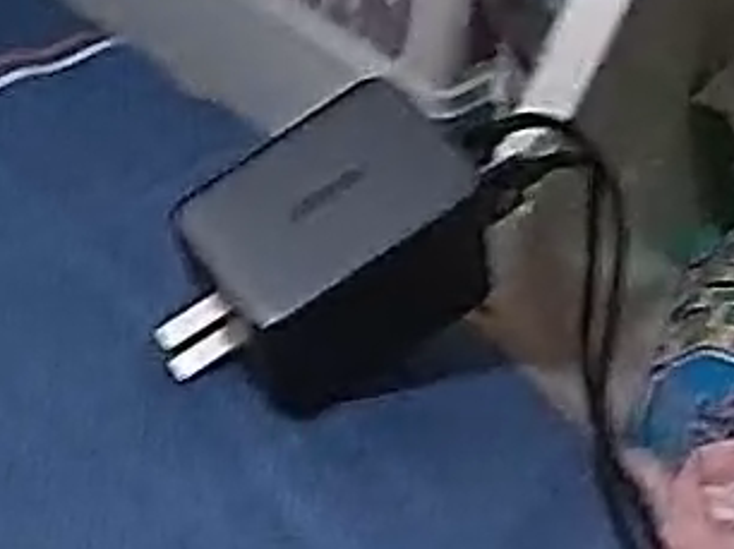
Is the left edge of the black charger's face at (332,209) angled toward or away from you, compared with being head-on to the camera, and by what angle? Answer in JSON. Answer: {"direction": "away", "degrees": 6}
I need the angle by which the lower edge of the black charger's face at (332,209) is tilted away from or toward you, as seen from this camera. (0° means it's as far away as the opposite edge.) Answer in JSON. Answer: {"direction": "toward", "degrees": 34}
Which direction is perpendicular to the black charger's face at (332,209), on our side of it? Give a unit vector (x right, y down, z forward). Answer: (-0.06, -0.52, -0.85)
